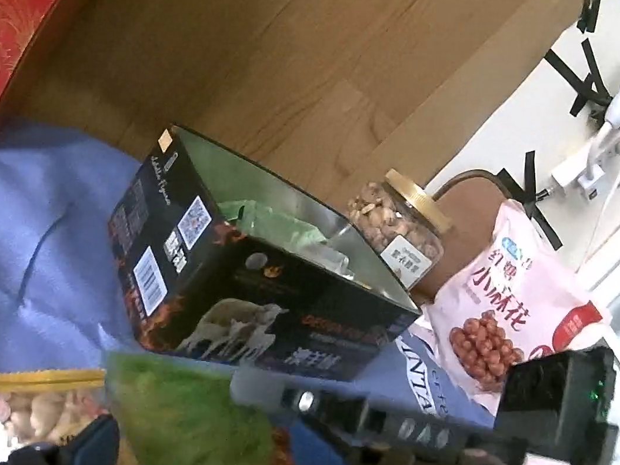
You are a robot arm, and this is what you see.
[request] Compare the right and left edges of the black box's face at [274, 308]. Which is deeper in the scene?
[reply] The right edge
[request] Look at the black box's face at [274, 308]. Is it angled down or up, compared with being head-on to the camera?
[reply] Down
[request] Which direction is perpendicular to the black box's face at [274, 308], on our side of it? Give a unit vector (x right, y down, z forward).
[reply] (0.45, 0.60, -0.66)
